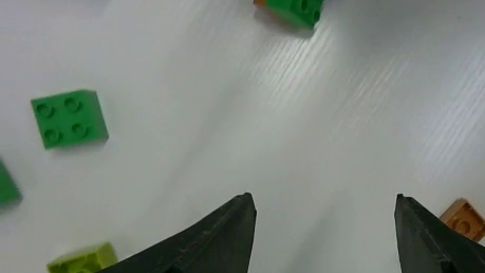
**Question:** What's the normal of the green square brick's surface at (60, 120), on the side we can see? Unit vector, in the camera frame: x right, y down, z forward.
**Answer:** [-0.02, 0.06, -1.00]

